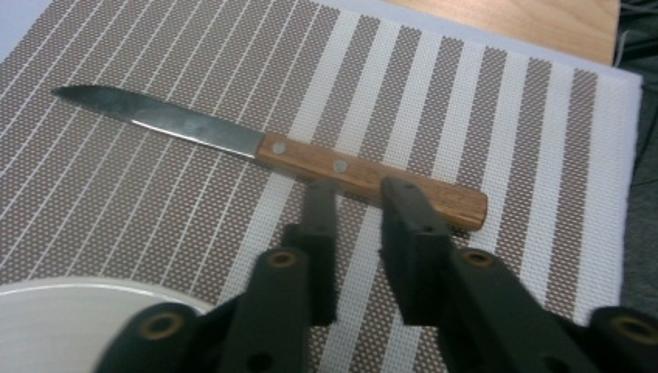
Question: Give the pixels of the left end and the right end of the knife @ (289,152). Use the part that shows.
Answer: (54,86) and (487,209)

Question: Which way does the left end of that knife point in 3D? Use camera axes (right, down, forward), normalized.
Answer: (-0.94, -0.28, 0.18)

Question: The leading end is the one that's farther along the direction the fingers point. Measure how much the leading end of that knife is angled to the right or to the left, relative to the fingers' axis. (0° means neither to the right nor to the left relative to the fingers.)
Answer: 74° left

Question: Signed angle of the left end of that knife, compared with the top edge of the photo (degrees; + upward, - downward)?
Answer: 16

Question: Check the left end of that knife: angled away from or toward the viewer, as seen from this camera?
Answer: Away

